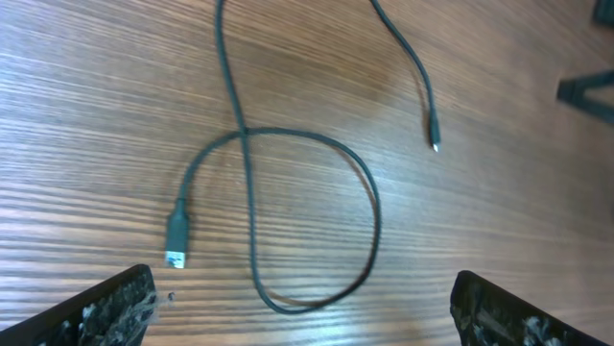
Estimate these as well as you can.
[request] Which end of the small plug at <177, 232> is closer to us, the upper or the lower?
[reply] the upper end
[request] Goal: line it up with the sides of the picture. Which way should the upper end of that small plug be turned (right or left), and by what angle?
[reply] turn it left by 4°
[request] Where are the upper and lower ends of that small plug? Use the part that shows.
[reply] <180, 198> and <175, 267>
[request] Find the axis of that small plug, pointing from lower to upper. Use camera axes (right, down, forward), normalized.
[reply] [0.11, -0.99, -0.08]
